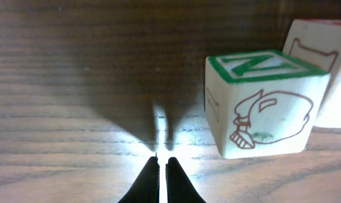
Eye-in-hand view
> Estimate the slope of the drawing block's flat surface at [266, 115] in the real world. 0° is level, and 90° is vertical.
5°
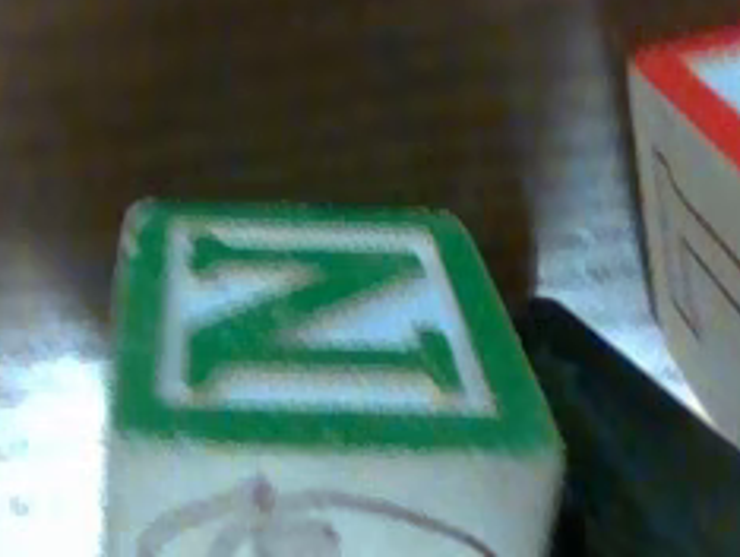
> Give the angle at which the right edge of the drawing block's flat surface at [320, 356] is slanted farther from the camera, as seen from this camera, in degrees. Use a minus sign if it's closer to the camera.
8
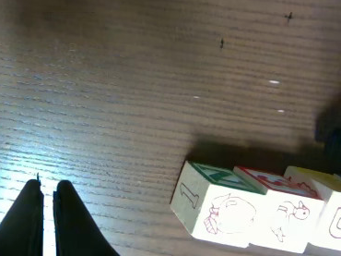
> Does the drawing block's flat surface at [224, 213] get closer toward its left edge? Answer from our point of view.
Yes
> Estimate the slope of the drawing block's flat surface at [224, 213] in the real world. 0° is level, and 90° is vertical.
2°
